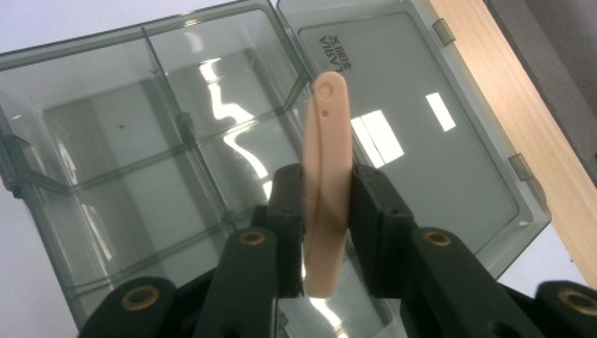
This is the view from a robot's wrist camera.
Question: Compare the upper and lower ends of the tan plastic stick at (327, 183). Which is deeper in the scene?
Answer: The lower end

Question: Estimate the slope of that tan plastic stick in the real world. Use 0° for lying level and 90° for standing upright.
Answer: 29 deg

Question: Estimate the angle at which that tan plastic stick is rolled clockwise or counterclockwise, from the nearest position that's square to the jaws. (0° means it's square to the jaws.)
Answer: 0 deg

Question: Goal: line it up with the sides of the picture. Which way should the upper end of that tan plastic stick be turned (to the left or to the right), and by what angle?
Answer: Turn it to the left by 3 deg

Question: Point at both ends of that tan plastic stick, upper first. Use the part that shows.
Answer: (331, 72) and (321, 297)

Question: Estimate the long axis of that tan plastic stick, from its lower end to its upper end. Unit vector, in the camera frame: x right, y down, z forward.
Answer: [0.02, -0.96, -0.28]

